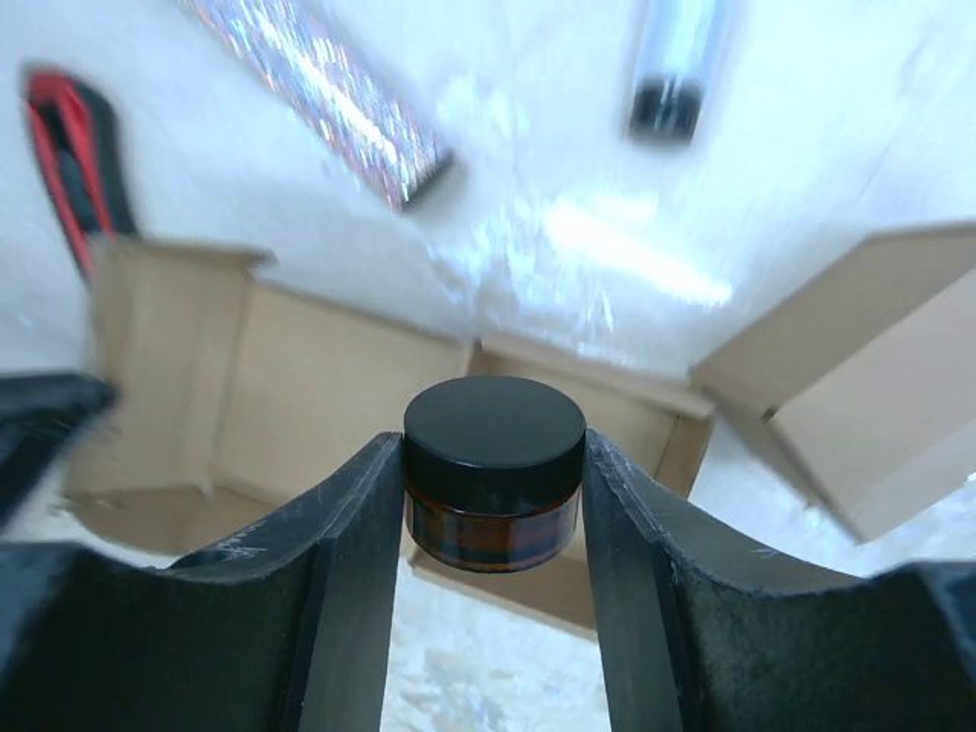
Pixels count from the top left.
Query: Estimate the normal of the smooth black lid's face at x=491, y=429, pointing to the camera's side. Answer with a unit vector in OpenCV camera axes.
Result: x=0.04, y=-0.93, z=-0.36
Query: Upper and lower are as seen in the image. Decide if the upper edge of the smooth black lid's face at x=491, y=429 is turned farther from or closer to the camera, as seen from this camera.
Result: Farther
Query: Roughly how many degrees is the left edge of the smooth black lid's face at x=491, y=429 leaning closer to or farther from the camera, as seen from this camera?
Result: Closer by 5 deg
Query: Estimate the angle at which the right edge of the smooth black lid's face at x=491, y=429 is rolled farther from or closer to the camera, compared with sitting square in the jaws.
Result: Farther by 3 deg
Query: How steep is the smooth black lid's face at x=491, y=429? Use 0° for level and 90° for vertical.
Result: 77 deg
